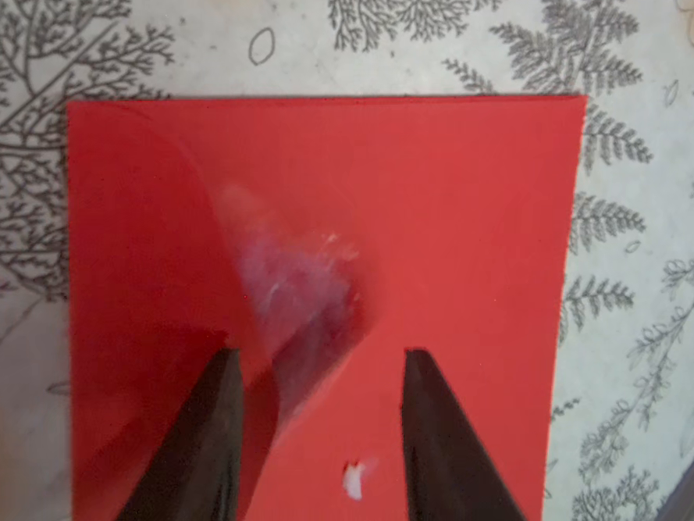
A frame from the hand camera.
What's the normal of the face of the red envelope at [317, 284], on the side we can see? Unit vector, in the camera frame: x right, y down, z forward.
(0.39, 0.41, -0.82)
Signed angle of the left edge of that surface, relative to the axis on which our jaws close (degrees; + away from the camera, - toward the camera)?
-22
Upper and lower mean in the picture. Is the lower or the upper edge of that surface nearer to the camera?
Upper.
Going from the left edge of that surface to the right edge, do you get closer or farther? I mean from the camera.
Farther.
